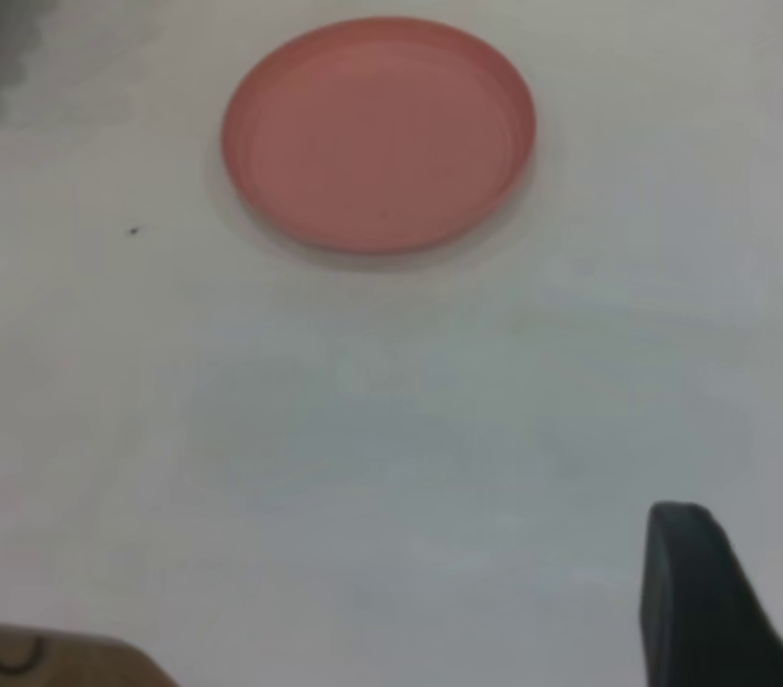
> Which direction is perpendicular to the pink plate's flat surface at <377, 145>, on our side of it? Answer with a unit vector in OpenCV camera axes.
[-0.08, -0.50, -0.86]
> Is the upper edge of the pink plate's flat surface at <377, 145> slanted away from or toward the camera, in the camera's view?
Away.
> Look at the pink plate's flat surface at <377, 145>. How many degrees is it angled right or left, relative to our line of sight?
7 degrees left.
